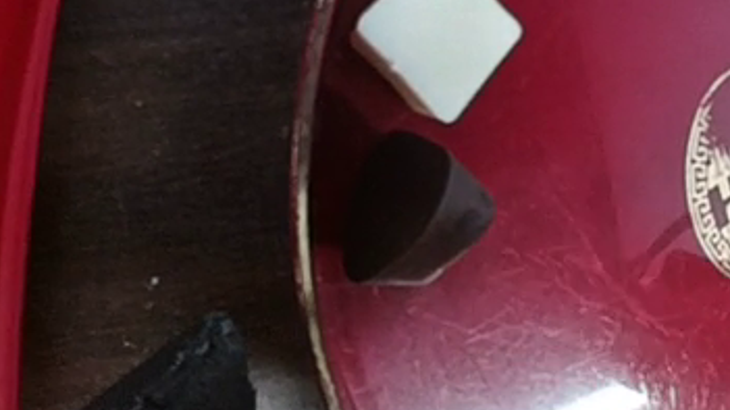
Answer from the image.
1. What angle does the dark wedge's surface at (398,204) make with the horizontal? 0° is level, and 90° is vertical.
78 degrees.
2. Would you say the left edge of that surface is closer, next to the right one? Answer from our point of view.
No.
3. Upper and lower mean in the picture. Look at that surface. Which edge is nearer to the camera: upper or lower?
Lower.
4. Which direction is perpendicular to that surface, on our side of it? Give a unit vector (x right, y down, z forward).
(-0.79, -0.31, -0.52)
